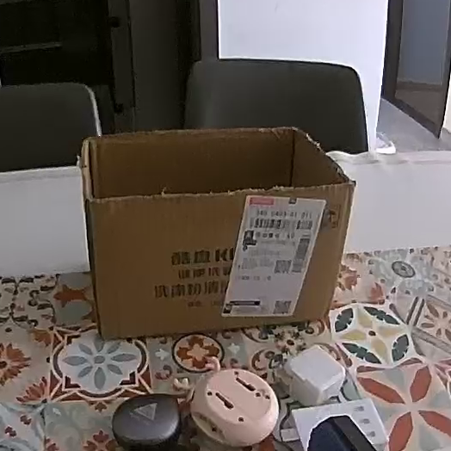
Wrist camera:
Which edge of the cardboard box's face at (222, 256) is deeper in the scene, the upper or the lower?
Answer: the lower edge
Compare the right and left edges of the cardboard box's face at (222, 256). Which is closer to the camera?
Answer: the left edge
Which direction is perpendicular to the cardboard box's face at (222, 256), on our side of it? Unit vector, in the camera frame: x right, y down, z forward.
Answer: (0.24, 0.51, -0.83)
